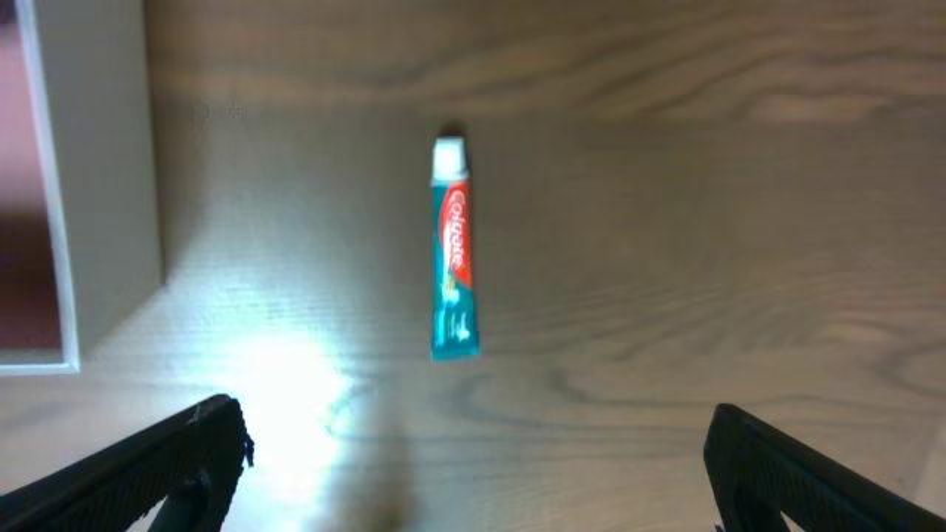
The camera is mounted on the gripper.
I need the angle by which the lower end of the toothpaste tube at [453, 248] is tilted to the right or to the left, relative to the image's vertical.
2° right
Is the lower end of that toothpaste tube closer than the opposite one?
No
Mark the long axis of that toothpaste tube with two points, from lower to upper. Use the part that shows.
[456, 359] and [449, 136]
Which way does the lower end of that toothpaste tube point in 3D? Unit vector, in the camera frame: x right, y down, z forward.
x=0.02, y=0.93, z=0.37
